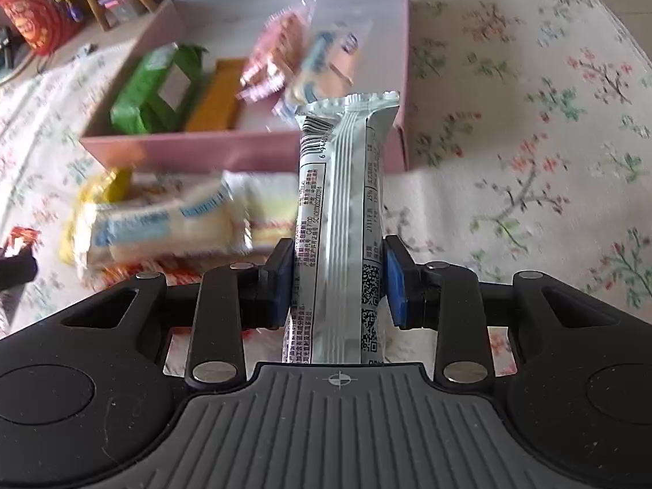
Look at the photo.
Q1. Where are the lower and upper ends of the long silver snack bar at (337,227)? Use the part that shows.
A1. (333,366) and (342,88)

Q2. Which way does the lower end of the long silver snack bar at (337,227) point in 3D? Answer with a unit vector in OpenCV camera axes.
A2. (-0.05, 0.91, -0.41)

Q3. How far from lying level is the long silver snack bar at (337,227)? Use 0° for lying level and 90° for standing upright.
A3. 2 degrees

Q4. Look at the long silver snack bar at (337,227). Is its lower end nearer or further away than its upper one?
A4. nearer

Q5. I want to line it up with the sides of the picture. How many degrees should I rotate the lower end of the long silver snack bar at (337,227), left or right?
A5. turn it right by 2 degrees

